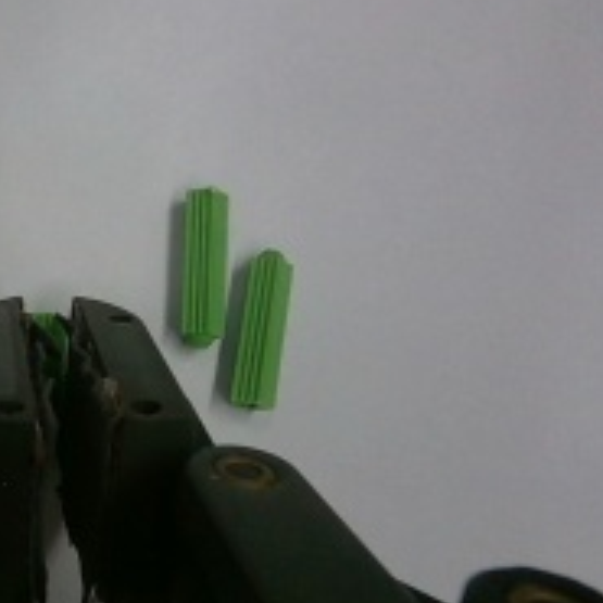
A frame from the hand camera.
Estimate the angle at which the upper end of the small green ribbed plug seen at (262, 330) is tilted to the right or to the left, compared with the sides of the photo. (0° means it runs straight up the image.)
8 degrees right

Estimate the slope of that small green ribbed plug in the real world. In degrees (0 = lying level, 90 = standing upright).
1 degree

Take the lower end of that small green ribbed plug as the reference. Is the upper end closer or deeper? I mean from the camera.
deeper

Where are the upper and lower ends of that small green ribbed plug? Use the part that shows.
(274, 252) and (251, 407)

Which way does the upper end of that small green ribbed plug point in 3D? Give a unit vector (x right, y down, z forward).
[0.11, -0.94, 0.32]

